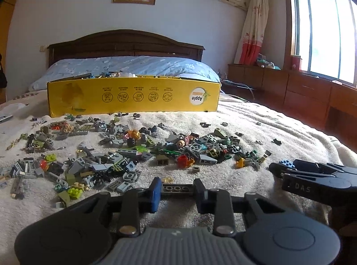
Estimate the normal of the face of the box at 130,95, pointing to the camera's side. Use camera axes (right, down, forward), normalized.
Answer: x=0.38, y=0.40, z=-0.83
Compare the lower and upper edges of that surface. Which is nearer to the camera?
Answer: Upper.
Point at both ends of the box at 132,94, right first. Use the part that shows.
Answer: 219,97 and 47,101
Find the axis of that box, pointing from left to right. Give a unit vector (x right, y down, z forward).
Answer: x=0.92, y=-0.05, z=0.40
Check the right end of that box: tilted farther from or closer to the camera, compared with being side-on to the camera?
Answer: Farther.
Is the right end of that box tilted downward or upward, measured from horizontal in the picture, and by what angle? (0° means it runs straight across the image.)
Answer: Up by 1°.
